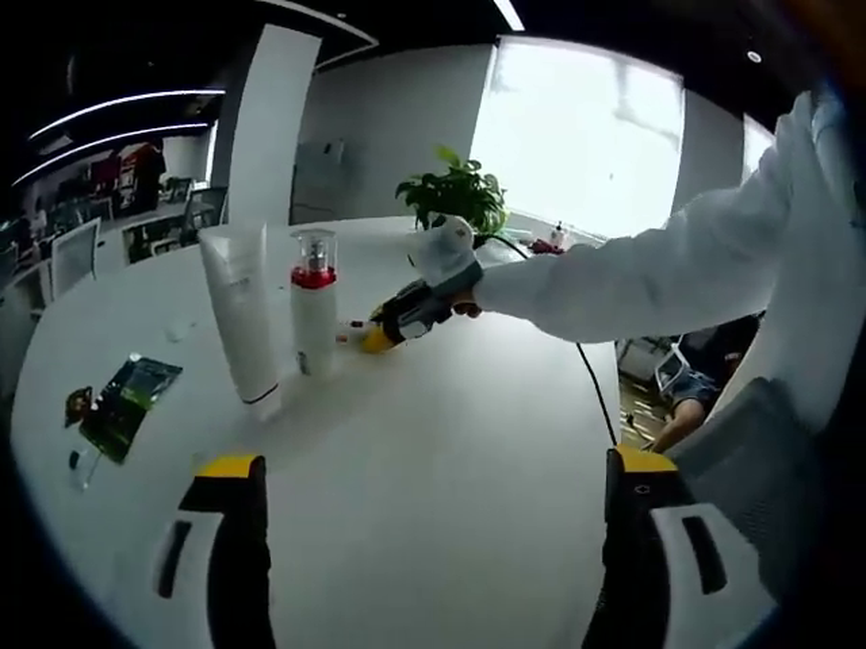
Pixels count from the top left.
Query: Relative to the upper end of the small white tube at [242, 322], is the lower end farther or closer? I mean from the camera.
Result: farther
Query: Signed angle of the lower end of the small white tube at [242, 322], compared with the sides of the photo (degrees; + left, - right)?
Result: -12
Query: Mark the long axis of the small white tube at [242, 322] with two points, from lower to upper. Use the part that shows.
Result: [269, 417] and [229, 224]
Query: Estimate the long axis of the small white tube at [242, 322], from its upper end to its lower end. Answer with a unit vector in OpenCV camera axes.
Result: x=-0.11, y=0.88, z=0.47
